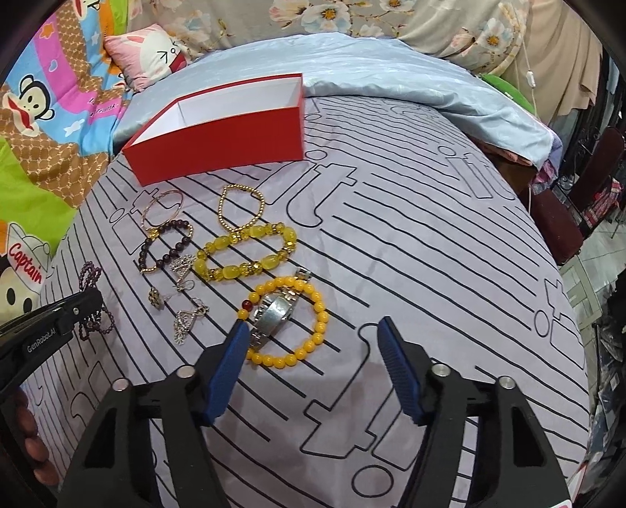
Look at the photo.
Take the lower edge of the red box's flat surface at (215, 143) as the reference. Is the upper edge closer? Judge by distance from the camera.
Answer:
Yes.
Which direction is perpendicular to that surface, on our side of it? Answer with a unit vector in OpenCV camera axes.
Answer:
[0.05, 0.82, -0.56]
